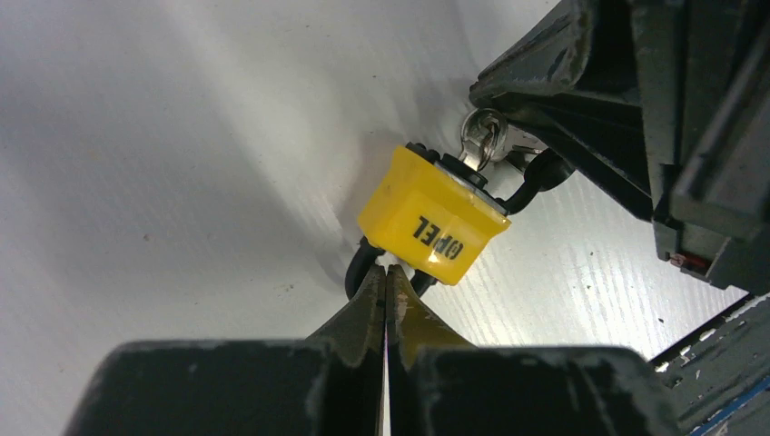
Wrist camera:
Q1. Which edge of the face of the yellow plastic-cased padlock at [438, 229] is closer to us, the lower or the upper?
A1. Upper

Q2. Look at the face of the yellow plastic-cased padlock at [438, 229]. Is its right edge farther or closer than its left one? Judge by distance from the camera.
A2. Farther

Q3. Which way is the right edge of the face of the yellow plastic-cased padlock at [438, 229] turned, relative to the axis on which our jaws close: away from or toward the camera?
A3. Away

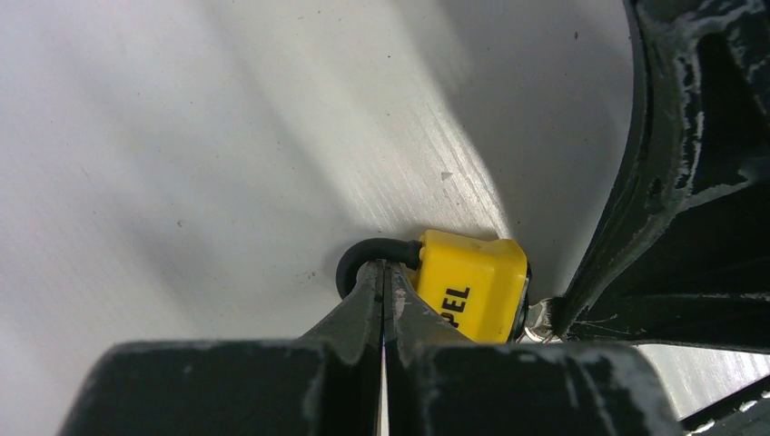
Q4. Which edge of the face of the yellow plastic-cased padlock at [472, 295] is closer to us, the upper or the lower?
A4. Upper

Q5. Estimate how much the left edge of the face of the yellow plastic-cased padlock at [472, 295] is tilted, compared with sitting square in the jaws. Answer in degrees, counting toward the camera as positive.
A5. -3

